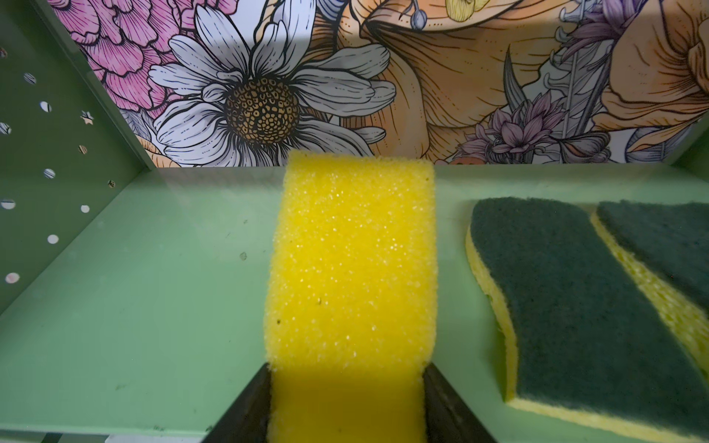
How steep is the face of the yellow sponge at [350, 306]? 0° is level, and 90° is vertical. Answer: 25 degrees
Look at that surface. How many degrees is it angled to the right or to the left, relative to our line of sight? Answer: 0 degrees
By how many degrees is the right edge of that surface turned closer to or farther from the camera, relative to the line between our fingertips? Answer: 1 degree closer
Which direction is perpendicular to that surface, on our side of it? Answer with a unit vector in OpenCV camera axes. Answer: (0.01, -0.34, -0.94)
